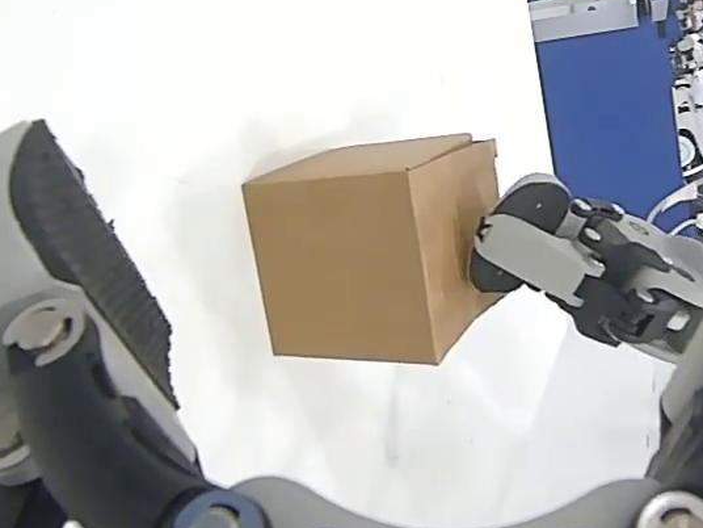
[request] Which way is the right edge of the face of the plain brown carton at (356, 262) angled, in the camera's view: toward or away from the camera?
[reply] Toward.
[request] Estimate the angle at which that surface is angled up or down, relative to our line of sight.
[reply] 22 deg down.
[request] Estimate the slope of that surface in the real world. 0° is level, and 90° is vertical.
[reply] 88 deg.
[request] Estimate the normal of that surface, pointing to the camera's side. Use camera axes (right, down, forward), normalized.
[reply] [-0.47, 0.34, -0.82]
